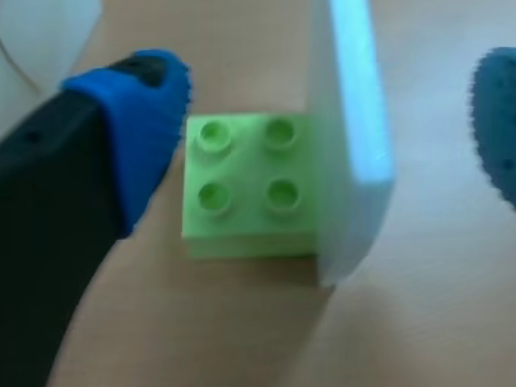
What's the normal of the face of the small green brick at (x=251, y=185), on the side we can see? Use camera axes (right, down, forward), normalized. (-0.01, -0.28, -0.96)
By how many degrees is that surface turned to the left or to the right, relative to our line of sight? 1 degree to the left
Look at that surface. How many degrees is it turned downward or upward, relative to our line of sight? 17 degrees upward
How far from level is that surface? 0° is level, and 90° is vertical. 4 degrees
